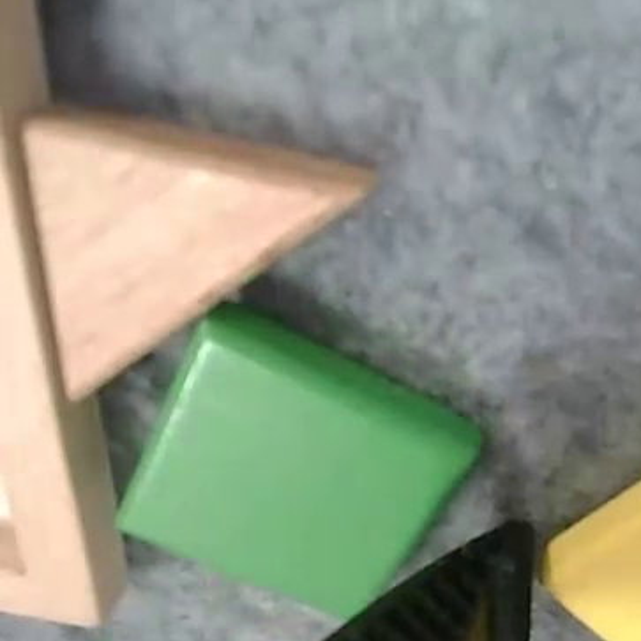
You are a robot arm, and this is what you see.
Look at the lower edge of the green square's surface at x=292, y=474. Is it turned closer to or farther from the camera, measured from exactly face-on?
Farther.
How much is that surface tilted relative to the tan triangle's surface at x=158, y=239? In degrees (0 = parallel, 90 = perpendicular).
1 deg.
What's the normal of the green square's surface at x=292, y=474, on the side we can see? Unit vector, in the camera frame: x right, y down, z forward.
x=-0.33, y=0.43, z=-0.84
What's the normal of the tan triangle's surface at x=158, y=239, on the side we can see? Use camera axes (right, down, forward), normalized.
x=-0.33, y=0.42, z=-0.85
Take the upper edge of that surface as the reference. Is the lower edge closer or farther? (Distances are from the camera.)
Farther.
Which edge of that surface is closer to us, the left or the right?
Right.
